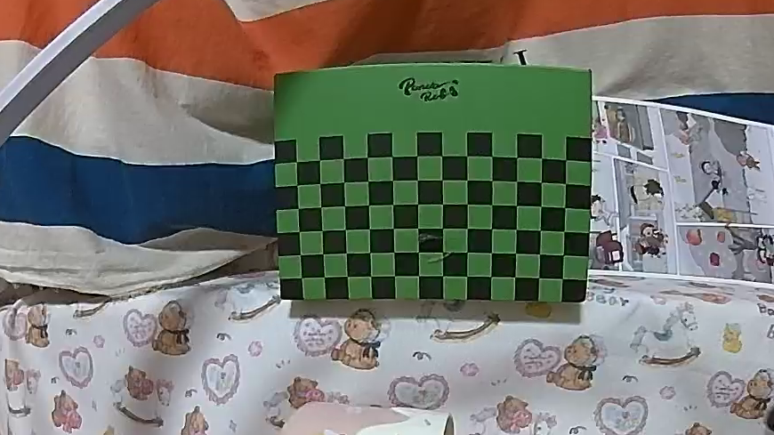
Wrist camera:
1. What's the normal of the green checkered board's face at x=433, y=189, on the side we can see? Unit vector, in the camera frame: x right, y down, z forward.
x=-0.12, y=0.07, z=-0.99
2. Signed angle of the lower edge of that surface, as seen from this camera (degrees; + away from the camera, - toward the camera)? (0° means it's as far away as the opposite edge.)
1
